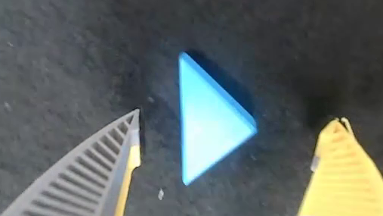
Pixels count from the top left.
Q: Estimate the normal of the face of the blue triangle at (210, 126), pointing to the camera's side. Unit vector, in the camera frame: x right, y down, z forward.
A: (-0.05, 0.45, -0.89)
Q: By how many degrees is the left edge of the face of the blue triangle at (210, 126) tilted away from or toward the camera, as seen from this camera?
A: 0°
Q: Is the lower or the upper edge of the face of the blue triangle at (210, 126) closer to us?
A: upper
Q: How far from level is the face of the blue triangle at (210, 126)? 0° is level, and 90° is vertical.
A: 3°
